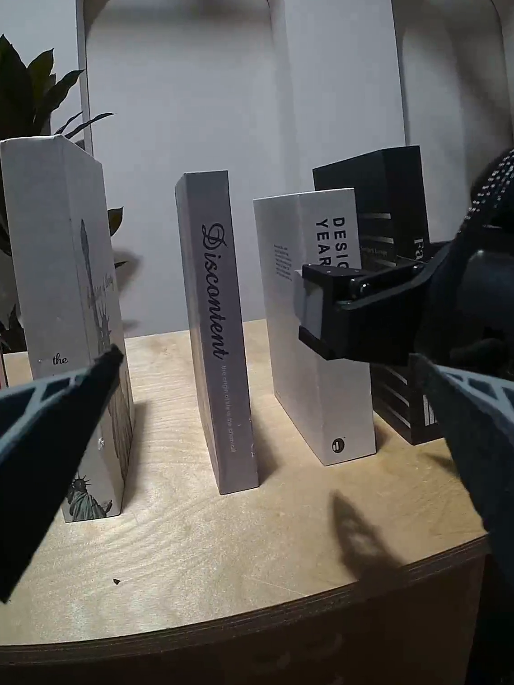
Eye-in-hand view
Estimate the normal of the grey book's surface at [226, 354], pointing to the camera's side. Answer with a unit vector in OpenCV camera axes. (0.17, 0.29, -0.94)
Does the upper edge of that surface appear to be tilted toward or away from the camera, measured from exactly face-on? Toward
